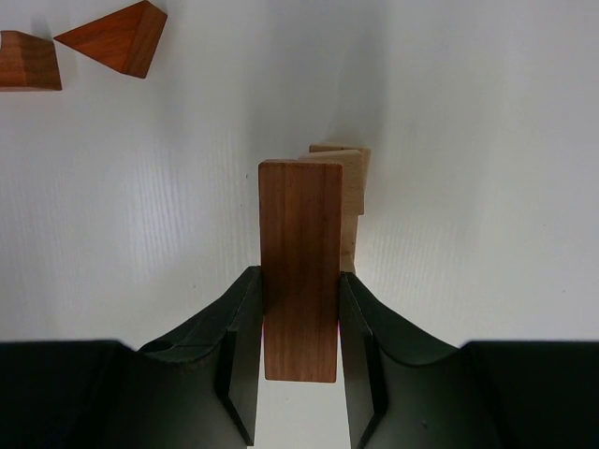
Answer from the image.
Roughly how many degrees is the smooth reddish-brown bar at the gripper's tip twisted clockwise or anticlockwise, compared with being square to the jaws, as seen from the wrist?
Clockwise by 2 deg
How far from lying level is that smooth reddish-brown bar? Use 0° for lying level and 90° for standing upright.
1 deg
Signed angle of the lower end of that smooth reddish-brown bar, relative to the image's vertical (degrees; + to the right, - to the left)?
-1
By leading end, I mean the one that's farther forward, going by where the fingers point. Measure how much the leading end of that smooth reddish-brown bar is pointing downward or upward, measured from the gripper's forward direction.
Up by 55 deg
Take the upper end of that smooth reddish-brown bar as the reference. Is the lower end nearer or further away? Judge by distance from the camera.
Further away
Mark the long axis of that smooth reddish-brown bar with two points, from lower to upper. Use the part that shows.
(296,382) and (301,161)
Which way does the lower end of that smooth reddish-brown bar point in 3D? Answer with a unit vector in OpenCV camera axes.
(-0.02, 0.97, 0.24)
